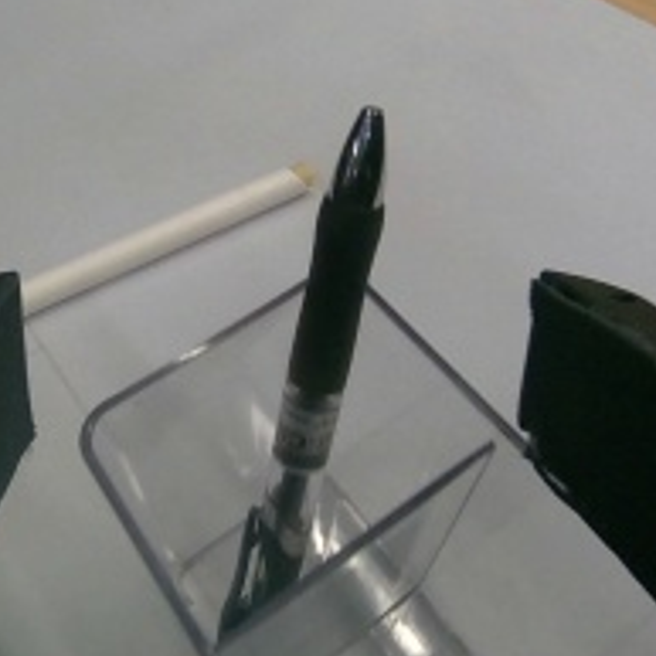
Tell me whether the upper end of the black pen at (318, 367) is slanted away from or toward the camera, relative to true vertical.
Away.
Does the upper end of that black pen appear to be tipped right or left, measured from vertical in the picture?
Right.
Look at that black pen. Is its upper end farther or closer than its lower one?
Closer.
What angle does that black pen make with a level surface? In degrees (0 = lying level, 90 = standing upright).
59°.
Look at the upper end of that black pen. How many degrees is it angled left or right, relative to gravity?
Right by 11°.
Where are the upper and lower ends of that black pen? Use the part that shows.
(377, 108) and (254, 640)
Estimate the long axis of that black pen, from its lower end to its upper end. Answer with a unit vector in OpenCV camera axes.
[0.20, -0.86, -0.47]
